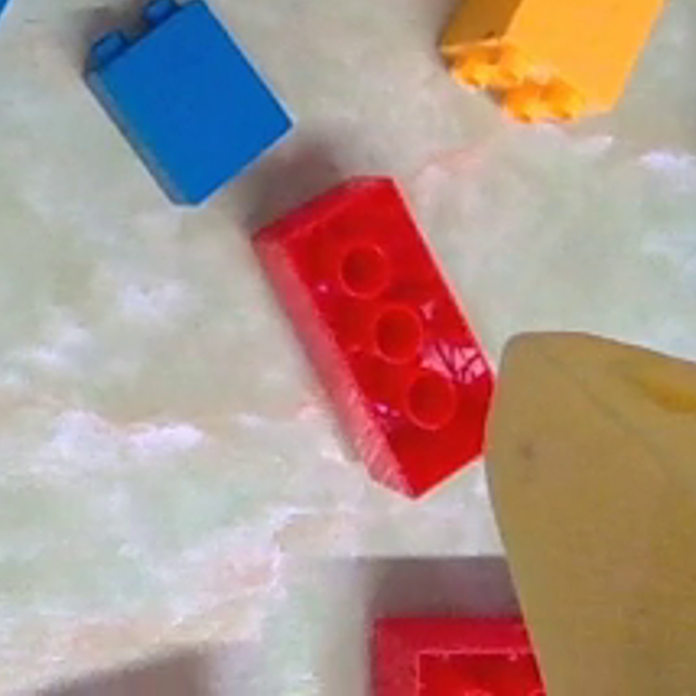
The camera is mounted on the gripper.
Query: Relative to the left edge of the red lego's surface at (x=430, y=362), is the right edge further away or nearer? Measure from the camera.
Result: further away
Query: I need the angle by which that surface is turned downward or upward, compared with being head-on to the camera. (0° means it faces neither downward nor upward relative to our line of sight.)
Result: 6° down
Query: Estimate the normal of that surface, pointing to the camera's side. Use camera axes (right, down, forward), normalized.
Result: [0.33, 0.10, -0.94]
